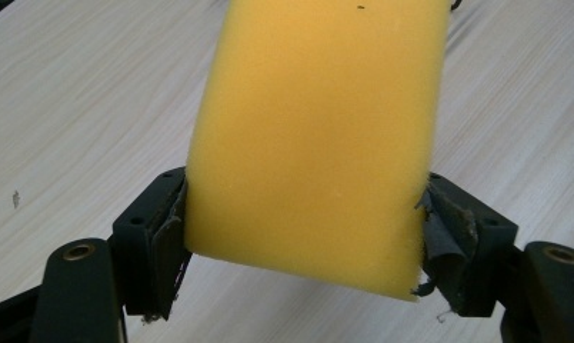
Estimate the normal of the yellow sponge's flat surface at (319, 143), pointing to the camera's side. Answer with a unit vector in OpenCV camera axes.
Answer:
x=-0.03, y=-0.08, z=-1.00
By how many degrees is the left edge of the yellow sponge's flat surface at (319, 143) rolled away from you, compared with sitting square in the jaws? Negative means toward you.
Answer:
5
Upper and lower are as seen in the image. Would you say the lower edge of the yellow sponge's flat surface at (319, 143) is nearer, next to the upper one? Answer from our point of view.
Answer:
Yes.
